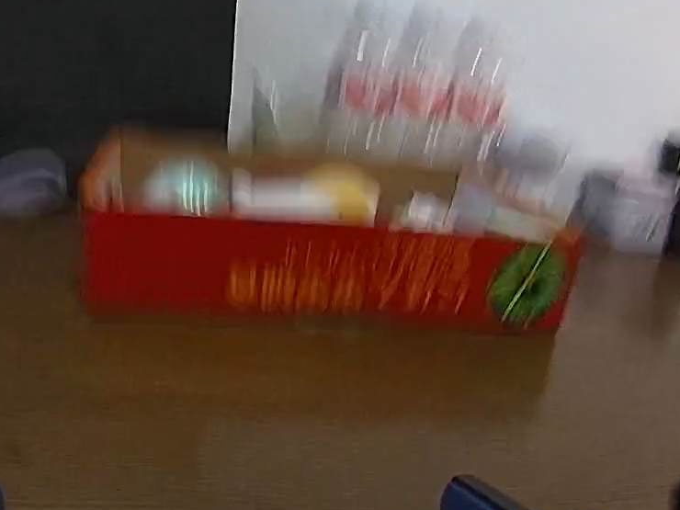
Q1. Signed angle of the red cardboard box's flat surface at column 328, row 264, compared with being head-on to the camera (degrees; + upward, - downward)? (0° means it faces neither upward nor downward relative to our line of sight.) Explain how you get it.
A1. Normal (right, down, forward): [0.15, 0.38, -0.91]
Result: -24

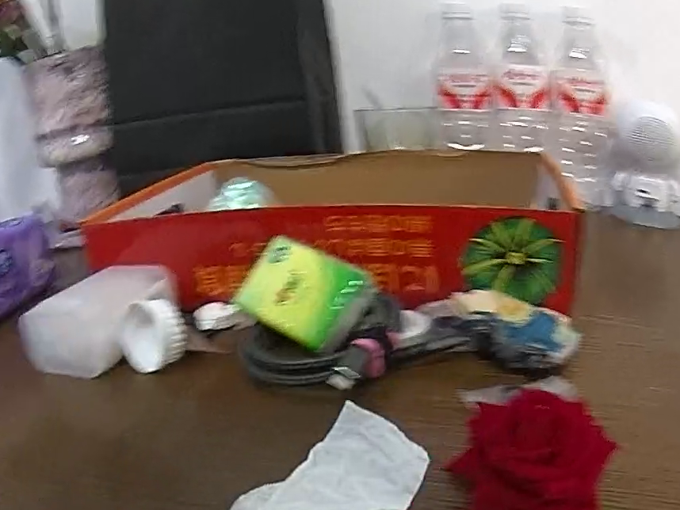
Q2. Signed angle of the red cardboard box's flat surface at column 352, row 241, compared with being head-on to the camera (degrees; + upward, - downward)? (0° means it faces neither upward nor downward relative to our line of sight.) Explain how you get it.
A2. Normal (right, down, forward): [-0.23, 0.30, -0.92]
Result: -17

